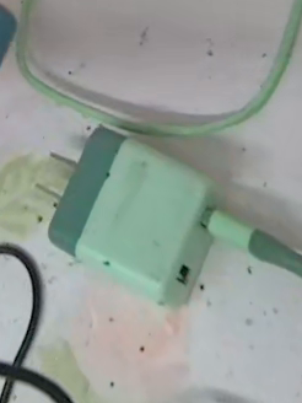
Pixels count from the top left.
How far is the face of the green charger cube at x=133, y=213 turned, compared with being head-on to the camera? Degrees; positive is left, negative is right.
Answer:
19
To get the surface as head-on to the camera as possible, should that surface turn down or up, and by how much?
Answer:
Turn it 12 degrees down
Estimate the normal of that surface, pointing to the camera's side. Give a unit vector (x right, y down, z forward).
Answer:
x=-0.29, y=-0.21, z=-0.93
